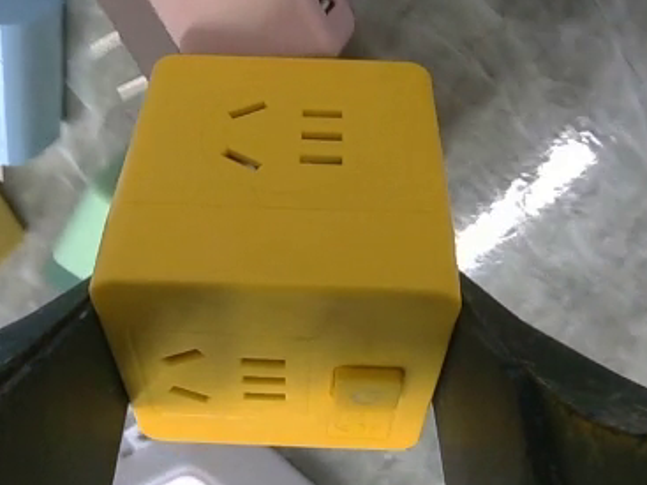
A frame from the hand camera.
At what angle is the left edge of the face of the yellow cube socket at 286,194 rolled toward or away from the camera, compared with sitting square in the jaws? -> Toward by 1 deg.
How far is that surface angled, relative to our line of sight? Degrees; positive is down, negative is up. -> -41
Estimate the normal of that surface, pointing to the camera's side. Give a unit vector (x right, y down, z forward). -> (0.03, -0.61, -0.80)
